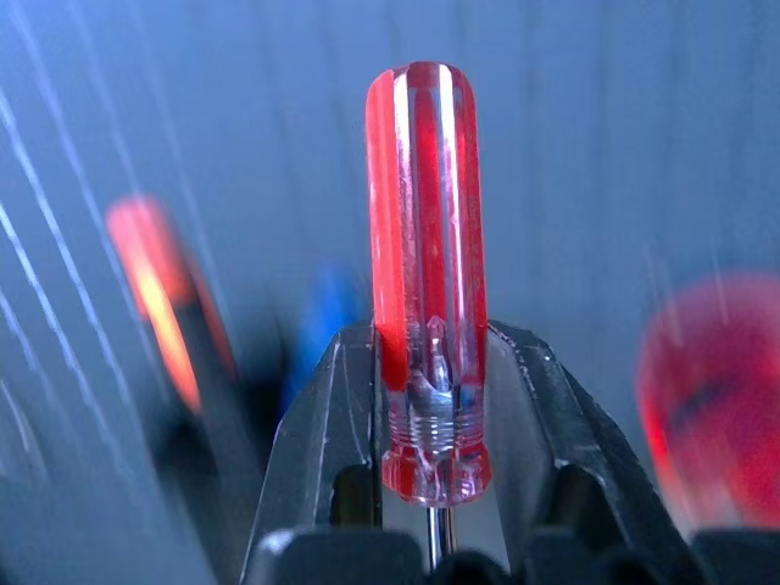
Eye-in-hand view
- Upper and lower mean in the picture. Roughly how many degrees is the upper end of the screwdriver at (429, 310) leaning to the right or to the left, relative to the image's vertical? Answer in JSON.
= {"direction": "left", "degrees": 4}
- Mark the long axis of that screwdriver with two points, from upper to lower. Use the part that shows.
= (413, 62) and (444, 568)
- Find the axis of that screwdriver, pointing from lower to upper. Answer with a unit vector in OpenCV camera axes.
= [-0.07, -1.00, -0.06]
